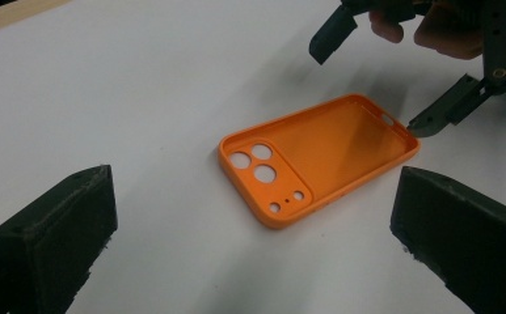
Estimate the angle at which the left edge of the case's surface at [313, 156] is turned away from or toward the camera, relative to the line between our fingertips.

5 degrees toward the camera

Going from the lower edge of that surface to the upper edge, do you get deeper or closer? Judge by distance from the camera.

Deeper

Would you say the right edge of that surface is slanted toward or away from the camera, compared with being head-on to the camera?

Away from the camera

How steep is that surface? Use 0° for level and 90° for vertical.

1 degree

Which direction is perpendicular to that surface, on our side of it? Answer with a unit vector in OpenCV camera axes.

[0.16, -0.64, -0.76]

